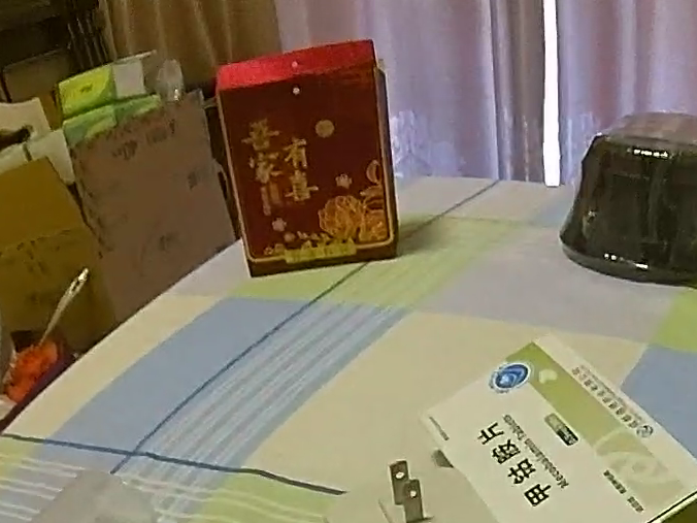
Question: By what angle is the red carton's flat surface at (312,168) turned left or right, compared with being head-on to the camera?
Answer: Left by 7 deg

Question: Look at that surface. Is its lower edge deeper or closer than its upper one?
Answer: Deeper

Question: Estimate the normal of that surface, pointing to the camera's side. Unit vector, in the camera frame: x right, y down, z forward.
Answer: x=-0.08, y=0.36, z=-0.93

